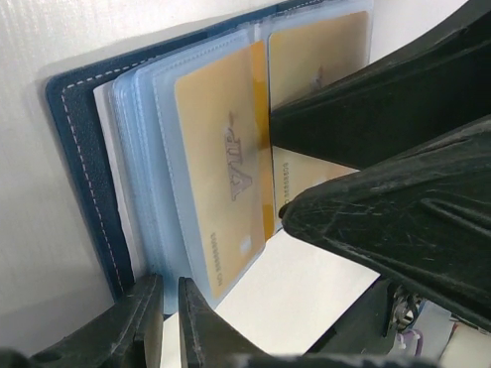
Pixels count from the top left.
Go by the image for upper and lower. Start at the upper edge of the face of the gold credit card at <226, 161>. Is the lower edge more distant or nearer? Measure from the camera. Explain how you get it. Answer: Normal (right, down, forward): (0.82, 0.18, -0.55)
Result: more distant
